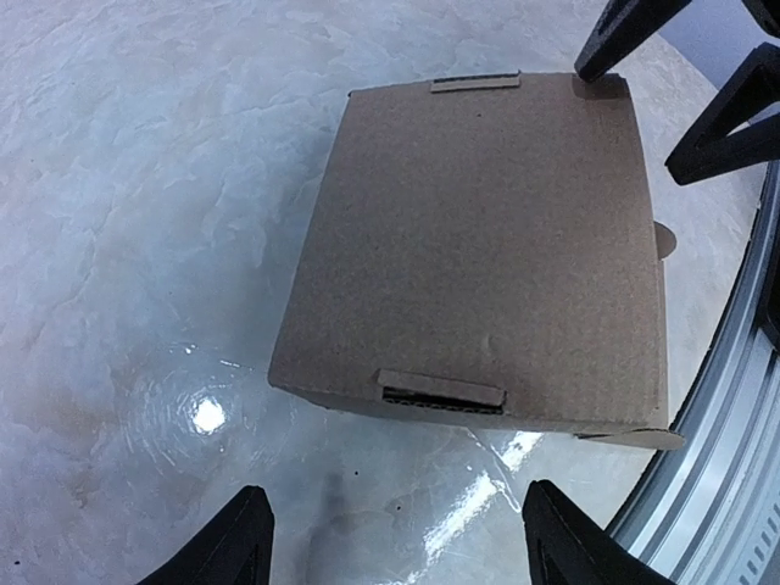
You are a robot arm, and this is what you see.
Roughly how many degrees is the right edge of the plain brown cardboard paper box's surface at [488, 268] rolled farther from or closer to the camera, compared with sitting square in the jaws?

Closer by 18°

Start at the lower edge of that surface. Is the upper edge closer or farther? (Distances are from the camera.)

Farther

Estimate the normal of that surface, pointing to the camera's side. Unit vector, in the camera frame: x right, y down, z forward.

x=-0.32, y=-0.35, z=-0.88

